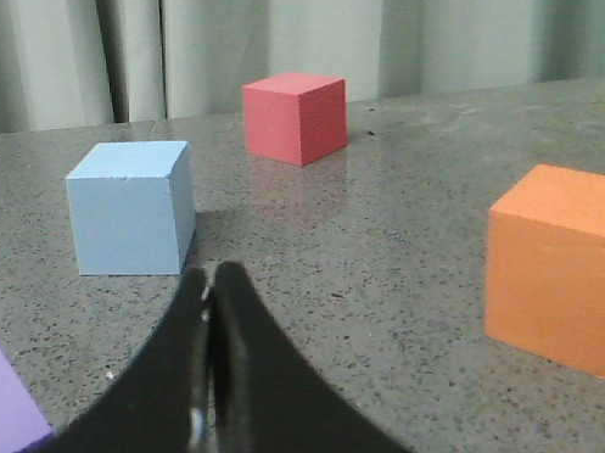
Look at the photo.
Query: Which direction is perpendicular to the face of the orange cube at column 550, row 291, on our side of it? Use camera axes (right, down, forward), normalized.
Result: x=-0.60, y=0.39, z=-0.69
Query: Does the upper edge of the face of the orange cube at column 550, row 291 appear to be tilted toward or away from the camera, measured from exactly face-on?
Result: toward
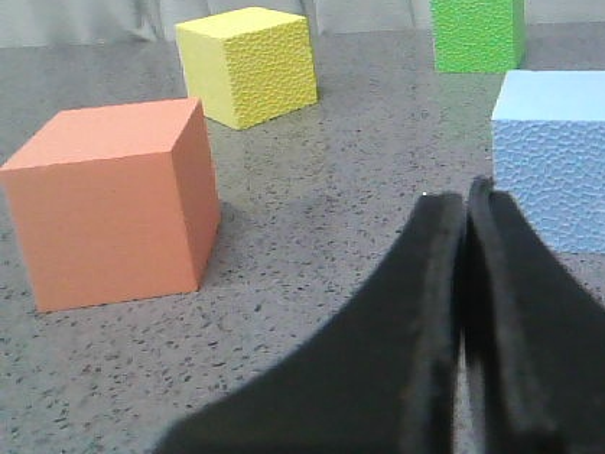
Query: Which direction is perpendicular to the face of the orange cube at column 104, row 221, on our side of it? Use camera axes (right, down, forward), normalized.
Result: x=-0.02, y=0.51, z=-0.86
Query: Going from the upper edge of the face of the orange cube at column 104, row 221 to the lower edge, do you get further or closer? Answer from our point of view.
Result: further
